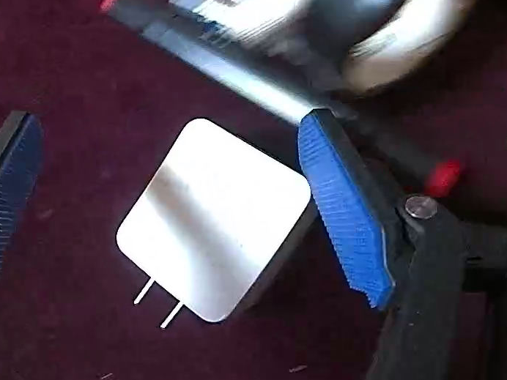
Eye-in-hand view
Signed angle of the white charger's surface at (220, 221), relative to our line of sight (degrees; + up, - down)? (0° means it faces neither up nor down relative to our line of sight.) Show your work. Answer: Normal (right, down, forward): (-0.32, -0.06, -0.95)
Result: 0
